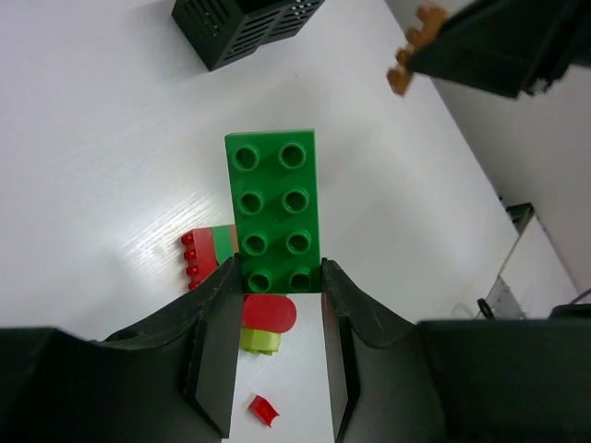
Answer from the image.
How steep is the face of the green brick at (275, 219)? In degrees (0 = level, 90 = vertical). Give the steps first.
Normal (right, down, forward): [-0.04, 0.30, -0.95]
Up: [0.50, -0.18, -0.84]
Result: 43 degrees
